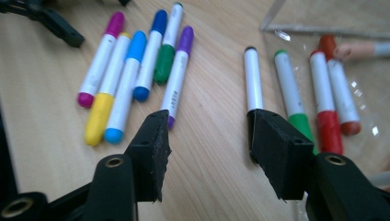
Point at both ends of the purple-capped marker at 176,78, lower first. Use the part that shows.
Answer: 165,127 and 188,25
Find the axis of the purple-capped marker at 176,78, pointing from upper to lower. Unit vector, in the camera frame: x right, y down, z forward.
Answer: [-0.13, 0.85, -0.51]
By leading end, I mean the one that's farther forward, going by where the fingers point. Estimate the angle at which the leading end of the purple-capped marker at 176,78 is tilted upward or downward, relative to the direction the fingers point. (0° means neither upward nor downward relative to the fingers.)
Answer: 41 deg up
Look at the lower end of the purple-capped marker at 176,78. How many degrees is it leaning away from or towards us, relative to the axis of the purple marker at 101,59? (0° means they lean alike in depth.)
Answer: 1 deg away
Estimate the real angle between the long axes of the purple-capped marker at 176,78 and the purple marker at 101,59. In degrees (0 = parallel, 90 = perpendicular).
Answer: 5 deg
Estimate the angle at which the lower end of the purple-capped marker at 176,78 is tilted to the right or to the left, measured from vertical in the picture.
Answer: 13 deg left
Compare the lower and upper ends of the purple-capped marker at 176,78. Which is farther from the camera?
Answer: upper
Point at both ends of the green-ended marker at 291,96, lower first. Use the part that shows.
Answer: 305,142 and 278,50
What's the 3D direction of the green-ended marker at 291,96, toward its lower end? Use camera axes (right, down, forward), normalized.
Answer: [-0.04, 0.84, -0.55]
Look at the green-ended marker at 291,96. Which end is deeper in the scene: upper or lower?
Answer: upper
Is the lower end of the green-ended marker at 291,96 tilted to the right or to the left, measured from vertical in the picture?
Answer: right
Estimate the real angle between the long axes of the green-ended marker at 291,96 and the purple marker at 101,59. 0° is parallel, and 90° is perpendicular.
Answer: 2 deg
